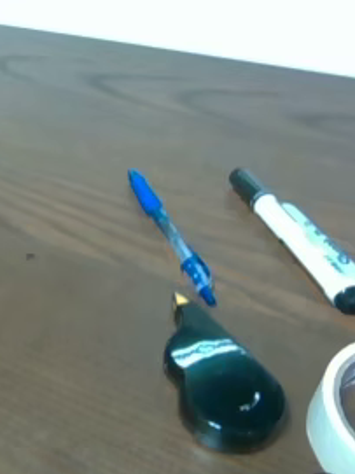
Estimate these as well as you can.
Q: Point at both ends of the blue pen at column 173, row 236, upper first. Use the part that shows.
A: column 128, row 171 and column 218, row 302
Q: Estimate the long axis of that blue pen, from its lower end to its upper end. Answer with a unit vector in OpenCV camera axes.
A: [-0.41, -0.60, 0.69]
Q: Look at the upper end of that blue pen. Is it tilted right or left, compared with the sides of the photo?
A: Left.
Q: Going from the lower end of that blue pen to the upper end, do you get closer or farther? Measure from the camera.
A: Farther.
